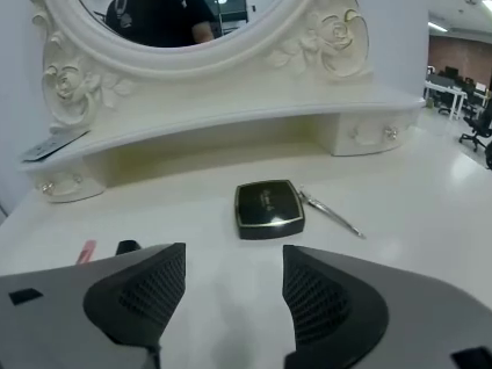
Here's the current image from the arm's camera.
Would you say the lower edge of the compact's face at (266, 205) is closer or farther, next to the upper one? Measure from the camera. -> Closer
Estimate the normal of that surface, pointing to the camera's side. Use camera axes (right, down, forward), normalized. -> [-0.10, -0.74, -0.66]
